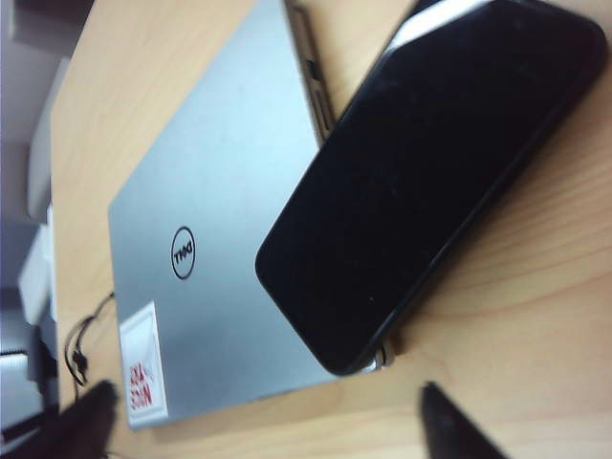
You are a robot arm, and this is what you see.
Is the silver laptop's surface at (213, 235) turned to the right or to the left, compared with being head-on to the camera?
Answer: Left
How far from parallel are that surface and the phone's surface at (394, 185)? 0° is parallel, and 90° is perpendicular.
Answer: 9°
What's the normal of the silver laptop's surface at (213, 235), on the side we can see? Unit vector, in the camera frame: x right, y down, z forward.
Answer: x=-0.75, y=-0.05, z=-0.65
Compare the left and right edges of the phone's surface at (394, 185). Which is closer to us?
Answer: Right
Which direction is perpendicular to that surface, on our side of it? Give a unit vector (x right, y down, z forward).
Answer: x=-0.65, y=-0.12, z=-0.75
